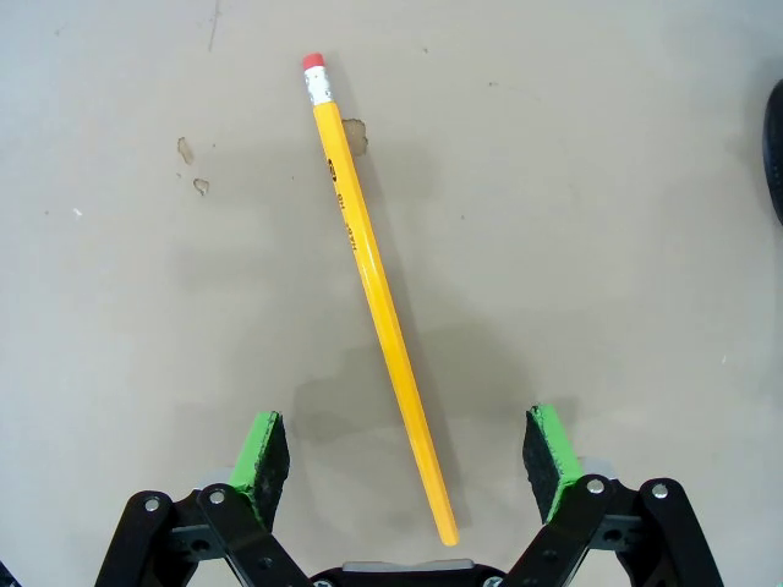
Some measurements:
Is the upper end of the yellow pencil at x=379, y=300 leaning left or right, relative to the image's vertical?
left

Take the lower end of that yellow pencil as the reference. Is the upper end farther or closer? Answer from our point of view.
closer

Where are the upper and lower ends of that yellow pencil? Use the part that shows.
x=309, y=54 and x=452, y=546

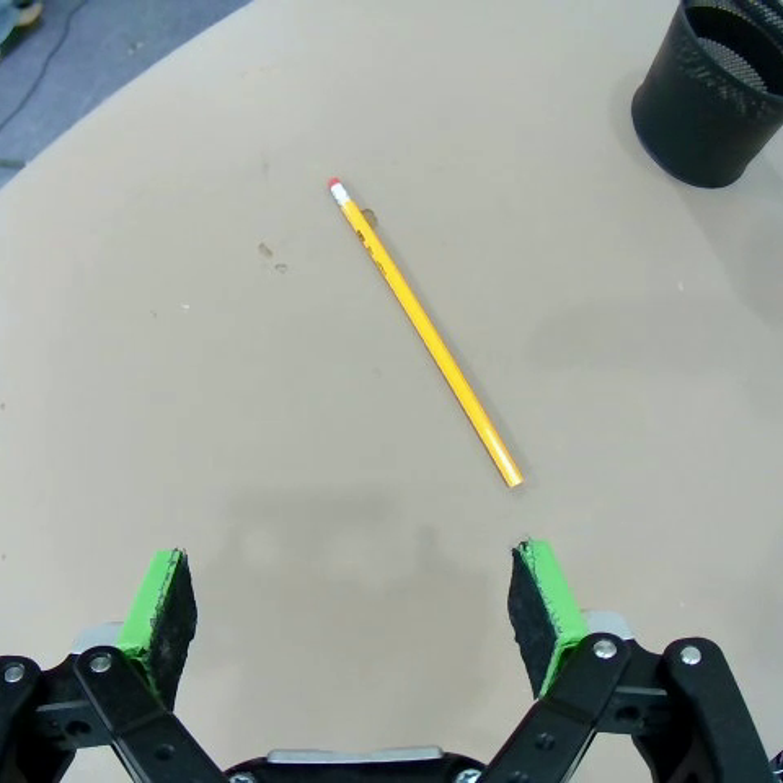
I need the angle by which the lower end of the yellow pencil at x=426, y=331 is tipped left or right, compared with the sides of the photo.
right by 31 degrees

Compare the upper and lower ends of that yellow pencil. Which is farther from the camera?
upper

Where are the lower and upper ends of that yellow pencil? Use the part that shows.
x=516, y=486 and x=330, y=179

